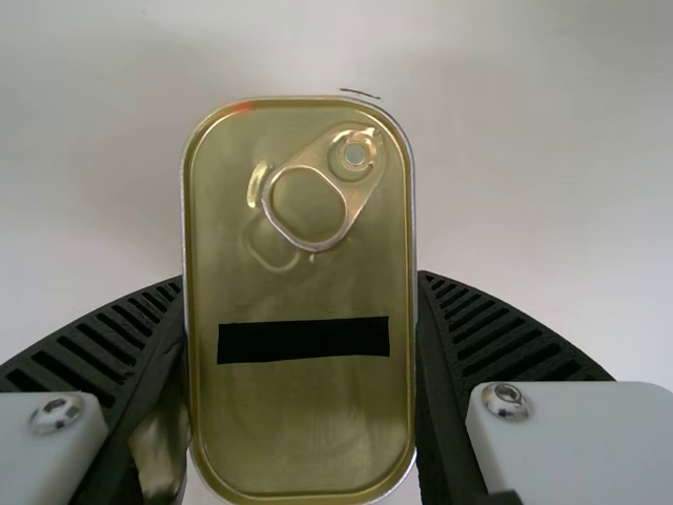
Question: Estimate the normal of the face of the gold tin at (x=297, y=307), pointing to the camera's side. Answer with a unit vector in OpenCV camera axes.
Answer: [0.05, -0.01, -1.00]

